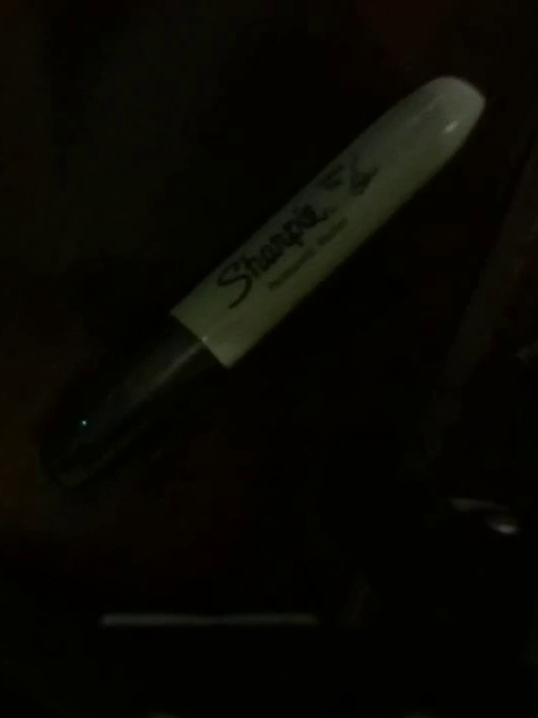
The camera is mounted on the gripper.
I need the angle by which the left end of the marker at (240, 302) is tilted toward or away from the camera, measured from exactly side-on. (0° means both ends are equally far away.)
Toward by 7 degrees.

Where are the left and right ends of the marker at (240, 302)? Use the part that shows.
(51, 475) and (474, 88)

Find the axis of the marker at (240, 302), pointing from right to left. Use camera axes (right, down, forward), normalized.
x=-0.72, y=0.69, z=-0.08

